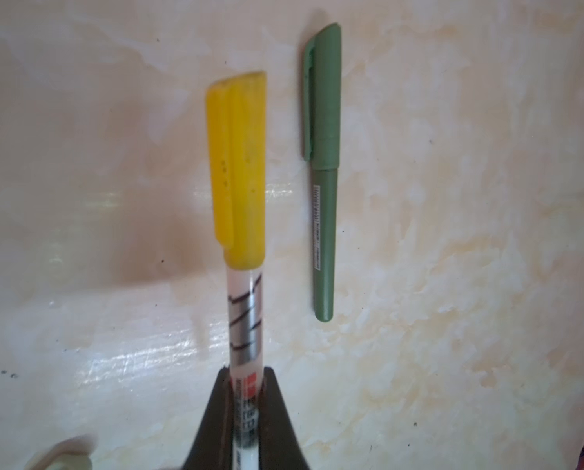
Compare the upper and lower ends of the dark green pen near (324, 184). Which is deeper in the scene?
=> The lower end.
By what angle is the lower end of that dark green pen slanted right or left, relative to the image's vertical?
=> 0°.
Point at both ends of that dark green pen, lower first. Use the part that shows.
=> (324, 321) and (322, 25)
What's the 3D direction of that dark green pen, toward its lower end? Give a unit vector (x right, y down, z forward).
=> (0.04, 0.95, 0.30)
